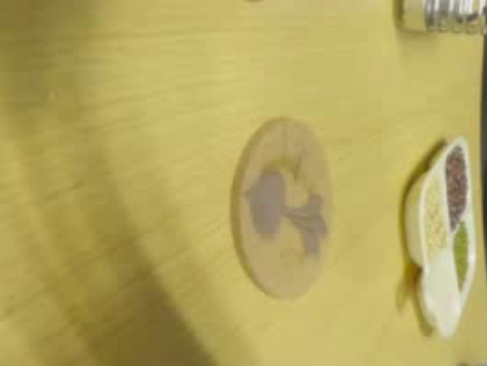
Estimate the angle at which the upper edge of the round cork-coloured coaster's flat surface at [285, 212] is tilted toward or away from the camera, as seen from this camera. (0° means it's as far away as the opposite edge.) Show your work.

Normal (right, down, forward): x=0.82, y=0.01, z=-0.57
Result: Toward by 1°

